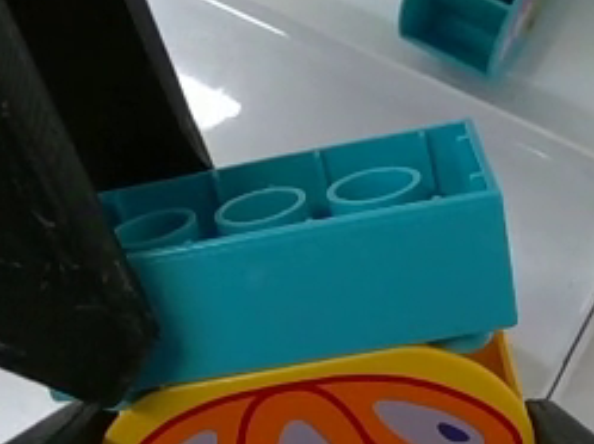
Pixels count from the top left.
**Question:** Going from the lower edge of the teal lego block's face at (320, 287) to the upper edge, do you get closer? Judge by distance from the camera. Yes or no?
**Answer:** Yes.

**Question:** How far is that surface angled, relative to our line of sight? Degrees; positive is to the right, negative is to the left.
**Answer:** -2

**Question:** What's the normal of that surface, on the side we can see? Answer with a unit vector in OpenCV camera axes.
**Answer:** x=-0.06, y=0.34, z=-0.94

